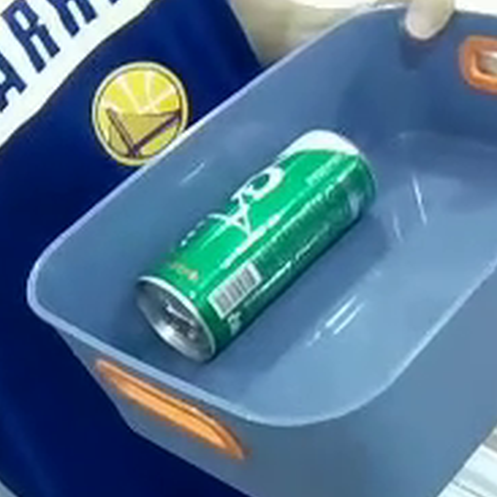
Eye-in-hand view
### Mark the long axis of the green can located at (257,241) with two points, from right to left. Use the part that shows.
(359,151) and (158,334)

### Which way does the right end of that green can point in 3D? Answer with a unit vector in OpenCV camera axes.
x=0.66, y=-0.62, z=0.42

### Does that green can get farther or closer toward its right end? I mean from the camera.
farther

